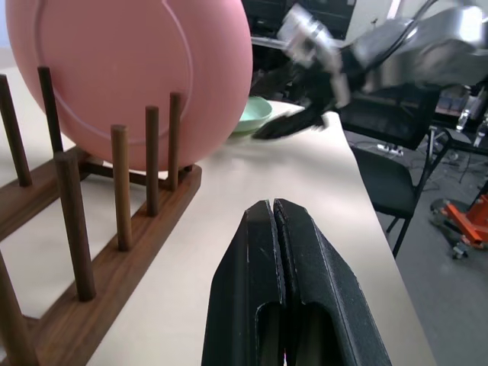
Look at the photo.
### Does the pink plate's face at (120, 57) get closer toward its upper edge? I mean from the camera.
Yep.

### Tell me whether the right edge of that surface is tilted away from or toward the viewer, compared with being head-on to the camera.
Toward.

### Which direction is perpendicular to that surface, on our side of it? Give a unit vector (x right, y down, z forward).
x=-0.19, y=0.50, z=-0.85

